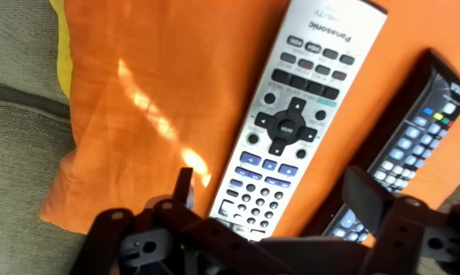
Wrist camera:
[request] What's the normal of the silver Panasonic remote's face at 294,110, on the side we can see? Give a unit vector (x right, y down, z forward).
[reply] (0.02, 0.39, -0.92)
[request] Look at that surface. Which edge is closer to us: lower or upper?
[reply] the upper edge
